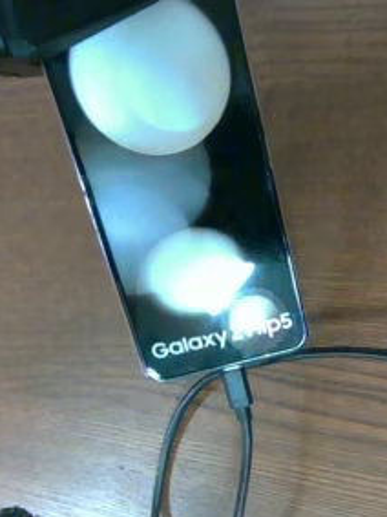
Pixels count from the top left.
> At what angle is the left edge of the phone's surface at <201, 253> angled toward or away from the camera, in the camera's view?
3 degrees away.
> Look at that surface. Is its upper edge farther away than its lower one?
No.
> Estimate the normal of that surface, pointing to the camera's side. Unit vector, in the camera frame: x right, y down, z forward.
[-0.06, 0.21, -0.98]
